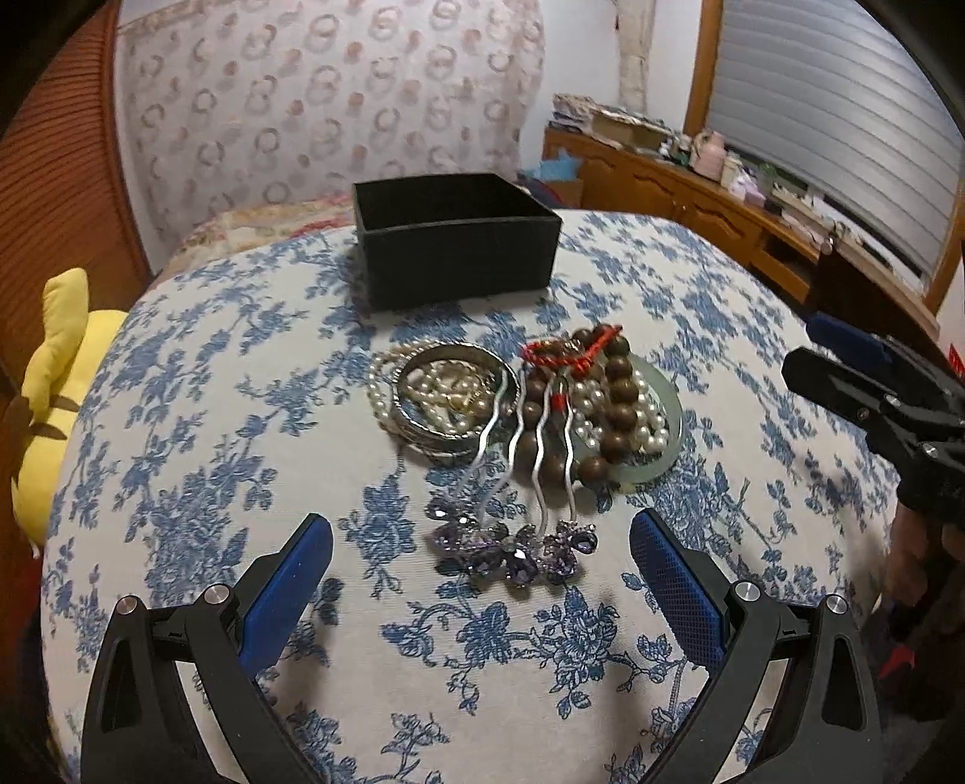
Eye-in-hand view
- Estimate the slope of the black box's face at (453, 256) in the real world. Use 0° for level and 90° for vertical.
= 89°
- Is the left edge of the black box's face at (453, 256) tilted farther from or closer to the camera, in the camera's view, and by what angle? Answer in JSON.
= {"direction": "closer", "degrees": 17}
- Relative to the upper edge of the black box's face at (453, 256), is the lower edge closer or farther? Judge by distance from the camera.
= farther
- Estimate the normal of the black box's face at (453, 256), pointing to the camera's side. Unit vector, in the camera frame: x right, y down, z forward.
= x=0.32, y=0.72, z=-0.61
